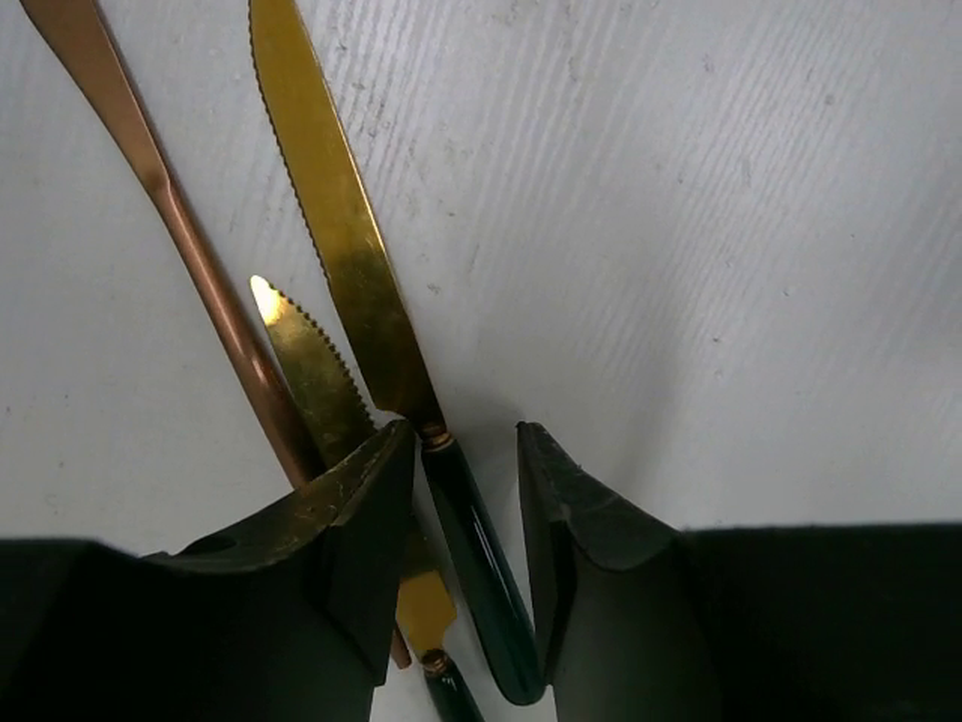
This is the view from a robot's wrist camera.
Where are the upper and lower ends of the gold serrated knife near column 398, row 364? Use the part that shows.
column 251, row 0 and column 535, row 701
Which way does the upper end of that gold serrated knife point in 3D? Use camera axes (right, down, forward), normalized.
(-0.34, -0.91, -0.23)
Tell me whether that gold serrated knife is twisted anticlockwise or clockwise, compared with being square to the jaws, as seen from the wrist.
Anticlockwise
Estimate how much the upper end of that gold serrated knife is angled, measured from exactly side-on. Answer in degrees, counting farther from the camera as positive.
-15
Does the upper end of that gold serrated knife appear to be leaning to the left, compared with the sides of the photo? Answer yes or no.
Yes
